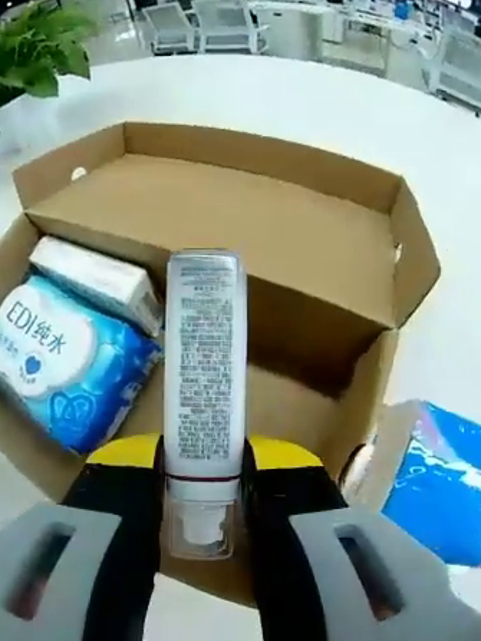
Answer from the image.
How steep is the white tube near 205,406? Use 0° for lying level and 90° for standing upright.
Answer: 22°.
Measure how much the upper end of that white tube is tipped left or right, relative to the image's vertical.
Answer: Right by 2°.
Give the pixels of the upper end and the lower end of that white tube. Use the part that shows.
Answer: 208,250 and 199,558
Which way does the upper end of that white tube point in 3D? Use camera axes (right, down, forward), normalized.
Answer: x=0.01, y=-1.00, z=0.06
